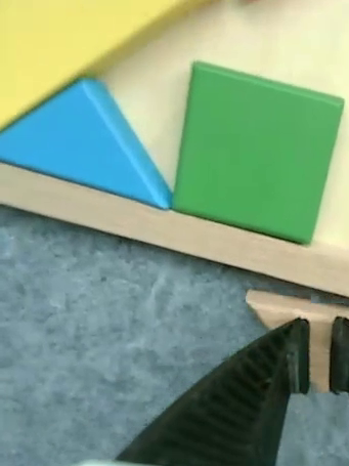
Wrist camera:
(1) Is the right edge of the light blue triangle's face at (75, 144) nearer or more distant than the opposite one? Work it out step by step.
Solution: Normal (right, down, forward): x=-0.35, y=0.24, z=-0.90
Result: Nearer.
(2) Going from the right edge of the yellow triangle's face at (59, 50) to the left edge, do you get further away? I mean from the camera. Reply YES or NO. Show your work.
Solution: Normal (right, down, forward): x=-0.40, y=0.24, z=-0.89
Result: YES
